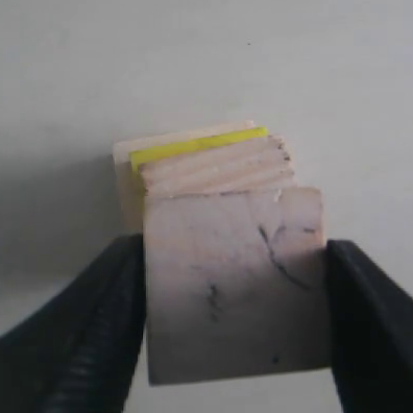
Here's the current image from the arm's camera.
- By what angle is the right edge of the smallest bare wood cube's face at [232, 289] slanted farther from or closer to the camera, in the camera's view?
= farther from the camera by 7°
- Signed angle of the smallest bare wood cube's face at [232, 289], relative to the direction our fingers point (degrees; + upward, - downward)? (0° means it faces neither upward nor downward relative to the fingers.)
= 27
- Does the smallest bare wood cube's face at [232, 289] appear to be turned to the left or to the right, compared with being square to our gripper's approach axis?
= to the right
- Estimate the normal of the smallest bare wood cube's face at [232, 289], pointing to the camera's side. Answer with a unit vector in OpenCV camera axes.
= x=0.07, y=0.02, z=-1.00
